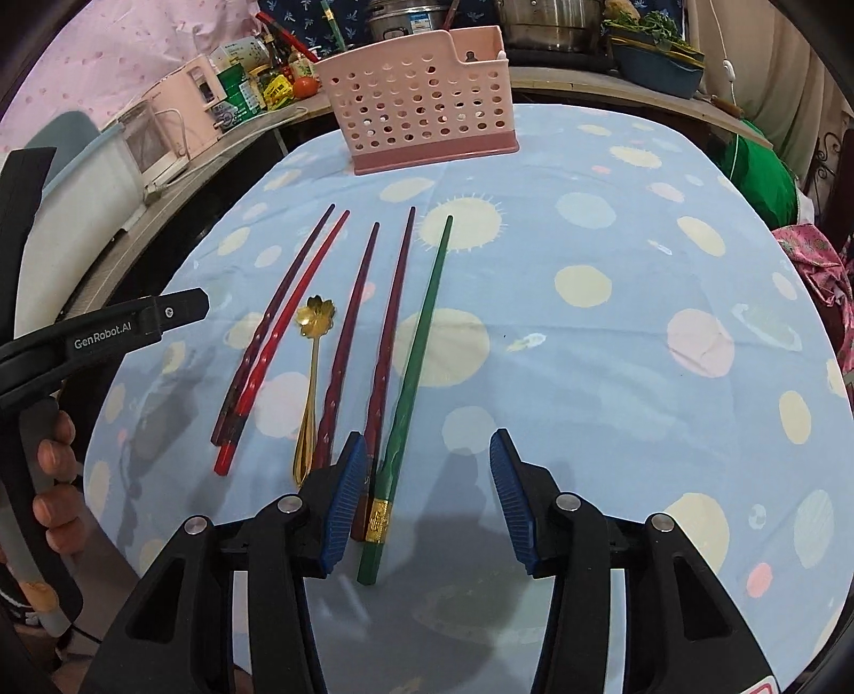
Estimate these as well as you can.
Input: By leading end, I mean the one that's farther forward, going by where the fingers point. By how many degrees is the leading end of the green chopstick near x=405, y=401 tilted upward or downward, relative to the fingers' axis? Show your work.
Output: Ends: upper x=451, y=216; lower x=363, y=584
Axis, lower to upper (right, down, forward): (0.19, -0.81, 0.55)
Fingers: (0.00, -0.22, 0.98)
Result: upward by 43 deg
